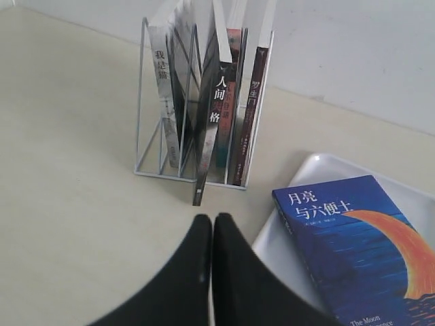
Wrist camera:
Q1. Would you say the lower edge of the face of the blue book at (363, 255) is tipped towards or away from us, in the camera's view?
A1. Towards.

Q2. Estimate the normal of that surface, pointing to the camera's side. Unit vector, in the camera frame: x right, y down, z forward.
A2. x=0.02, y=-0.71, z=-0.70

